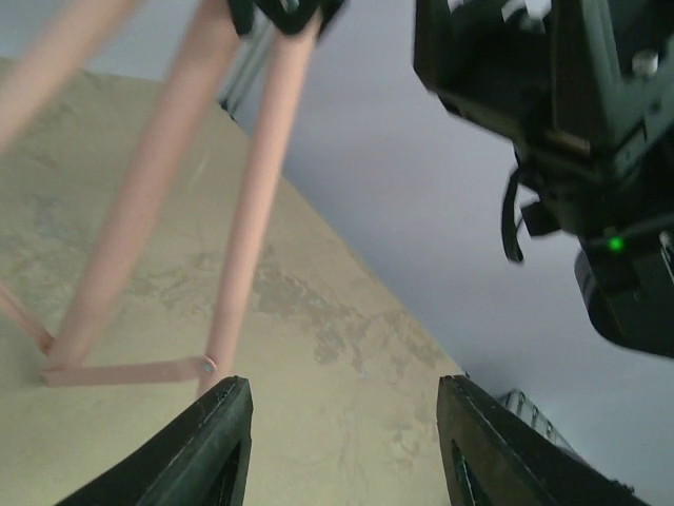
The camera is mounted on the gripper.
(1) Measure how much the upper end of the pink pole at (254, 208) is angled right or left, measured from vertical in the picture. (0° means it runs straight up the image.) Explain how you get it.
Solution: Ends: upper (300, 11); lower (211, 396)
Result: 13° right
